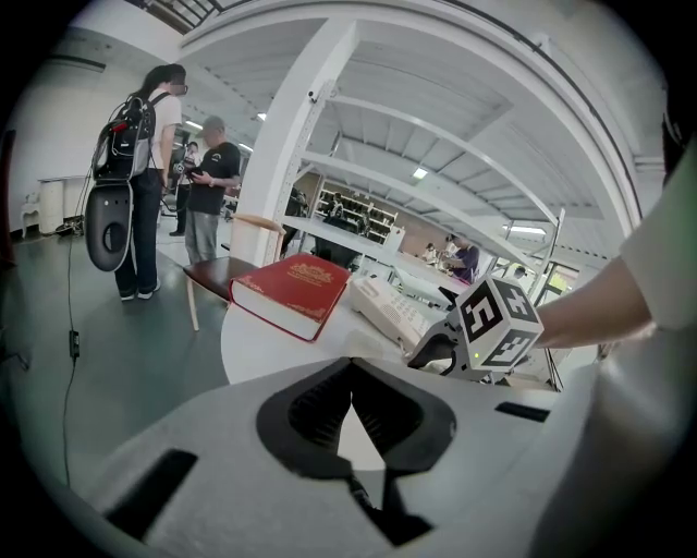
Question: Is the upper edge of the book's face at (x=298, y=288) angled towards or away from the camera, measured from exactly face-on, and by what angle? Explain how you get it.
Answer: Normal (right, down, forward): (0.32, -0.88, -0.34)
Result: 61° away from the camera

